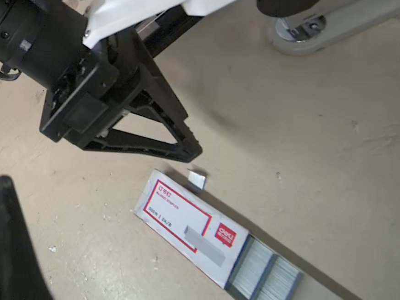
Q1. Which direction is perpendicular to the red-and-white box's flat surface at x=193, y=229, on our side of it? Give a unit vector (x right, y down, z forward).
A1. [-0.33, -0.24, -0.92]

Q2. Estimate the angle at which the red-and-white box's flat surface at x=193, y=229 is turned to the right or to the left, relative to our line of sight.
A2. Left by 21 degrees

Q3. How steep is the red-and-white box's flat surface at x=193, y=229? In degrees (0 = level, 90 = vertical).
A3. 2 degrees

